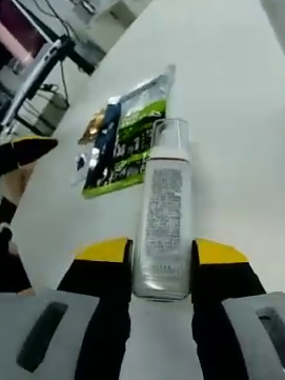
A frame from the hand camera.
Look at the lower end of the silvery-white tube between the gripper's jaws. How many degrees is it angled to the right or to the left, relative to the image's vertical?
3 degrees left.

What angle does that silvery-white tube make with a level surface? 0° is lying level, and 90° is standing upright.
5 degrees.

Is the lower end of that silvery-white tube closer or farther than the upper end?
Closer.

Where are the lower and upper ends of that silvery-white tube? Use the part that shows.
(160,299) and (170,119)

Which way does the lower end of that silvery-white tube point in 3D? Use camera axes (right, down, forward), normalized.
(-0.11, 0.84, -0.53)

